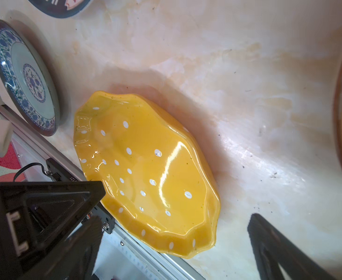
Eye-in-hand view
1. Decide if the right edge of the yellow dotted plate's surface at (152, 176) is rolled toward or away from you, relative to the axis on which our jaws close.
Toward me.
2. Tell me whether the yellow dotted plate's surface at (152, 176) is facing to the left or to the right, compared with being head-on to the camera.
To the left.
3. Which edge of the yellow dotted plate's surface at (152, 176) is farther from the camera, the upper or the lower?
The lower edge.
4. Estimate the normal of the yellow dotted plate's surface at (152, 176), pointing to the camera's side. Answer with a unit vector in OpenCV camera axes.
[-0.49, 0.42, -0.77]
